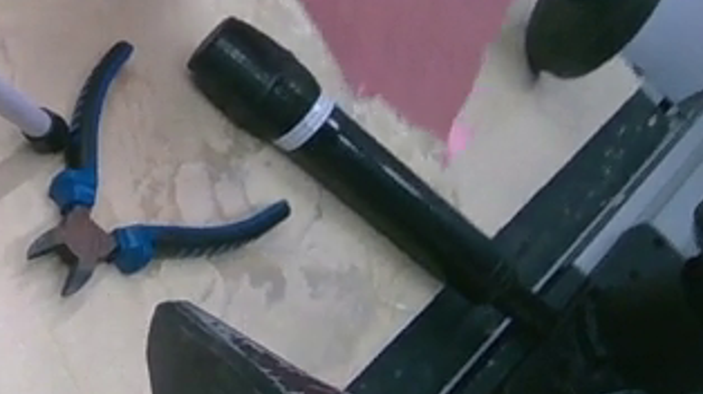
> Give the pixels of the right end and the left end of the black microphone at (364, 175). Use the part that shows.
(546, 329) and (204, 40)
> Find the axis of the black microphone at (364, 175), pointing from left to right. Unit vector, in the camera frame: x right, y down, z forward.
x=0.69, y=0.63, z=0.35
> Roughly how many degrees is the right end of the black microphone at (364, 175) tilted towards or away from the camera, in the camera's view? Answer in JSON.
{"direction": "away", "degrees": 21}
